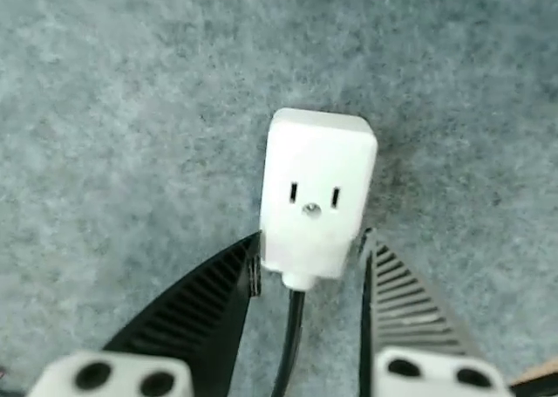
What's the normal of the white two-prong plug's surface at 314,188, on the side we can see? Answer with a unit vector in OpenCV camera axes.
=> x=-0.16, y=0.41, z=-0.90
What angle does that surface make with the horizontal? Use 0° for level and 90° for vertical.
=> 7°
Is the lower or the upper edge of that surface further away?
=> lower
